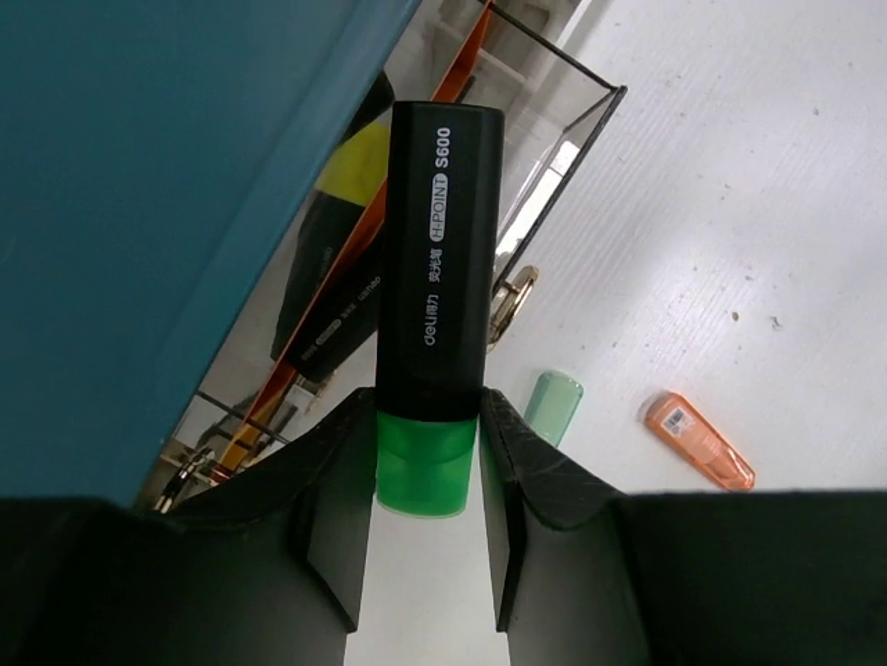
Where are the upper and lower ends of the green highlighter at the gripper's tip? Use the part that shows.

<447, 103> and <421, 516>

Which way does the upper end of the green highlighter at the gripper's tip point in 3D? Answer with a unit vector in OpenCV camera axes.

(0.07, -0.94, -0.34)

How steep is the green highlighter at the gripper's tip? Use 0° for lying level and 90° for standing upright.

12°.

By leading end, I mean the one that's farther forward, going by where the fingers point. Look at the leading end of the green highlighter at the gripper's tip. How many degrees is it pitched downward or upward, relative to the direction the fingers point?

Upward by 59°.

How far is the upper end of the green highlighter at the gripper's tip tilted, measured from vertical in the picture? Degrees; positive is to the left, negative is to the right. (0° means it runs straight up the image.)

-4

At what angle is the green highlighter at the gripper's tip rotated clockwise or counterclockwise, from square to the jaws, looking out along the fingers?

Clockwise by 5°.

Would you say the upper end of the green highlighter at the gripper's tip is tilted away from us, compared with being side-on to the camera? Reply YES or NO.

NO

